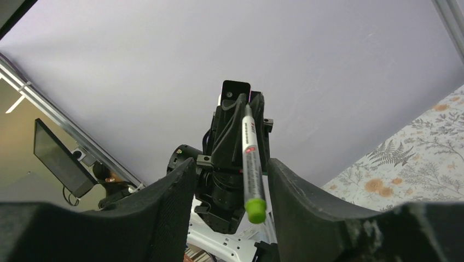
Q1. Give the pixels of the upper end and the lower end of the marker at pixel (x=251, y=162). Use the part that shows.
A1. (x=246, y=104) and (x=257, y=223)

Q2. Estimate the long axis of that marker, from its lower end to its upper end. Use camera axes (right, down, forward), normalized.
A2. (0.01, -0.51, 0.86)

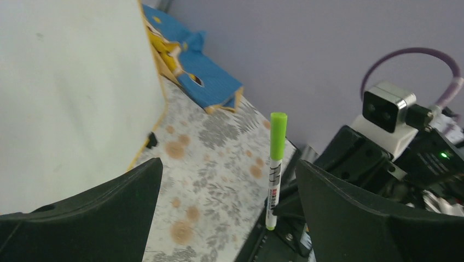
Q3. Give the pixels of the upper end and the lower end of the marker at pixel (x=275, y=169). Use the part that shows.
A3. (x=280, y=112) and (x=269, y=230)

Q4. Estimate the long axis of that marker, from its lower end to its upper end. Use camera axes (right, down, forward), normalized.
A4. (-0.04, -0.82, -0.57)

